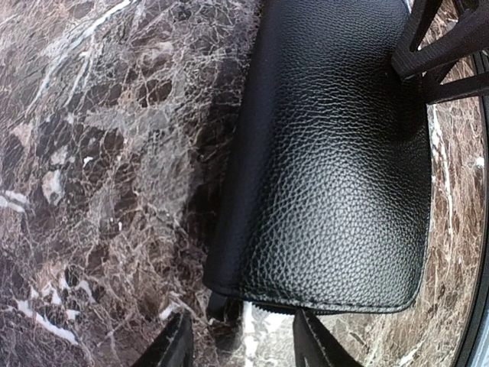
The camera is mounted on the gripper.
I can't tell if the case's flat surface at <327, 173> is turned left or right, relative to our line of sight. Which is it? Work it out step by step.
Normal (right, down, forward): (0.14, -0.19, -0.97)
Result: Right.
